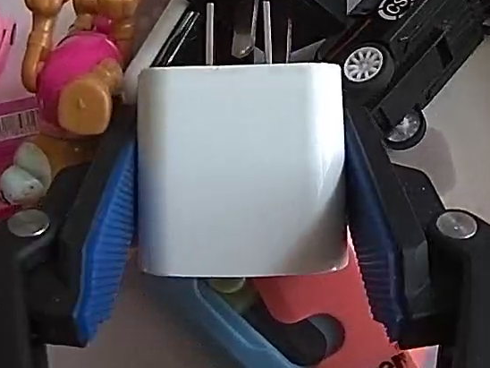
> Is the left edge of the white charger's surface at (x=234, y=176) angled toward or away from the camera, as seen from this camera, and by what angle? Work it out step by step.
Normal (right, down, forward): (-0.03, 0.14, -0.99)
Result: 3° away from the camera
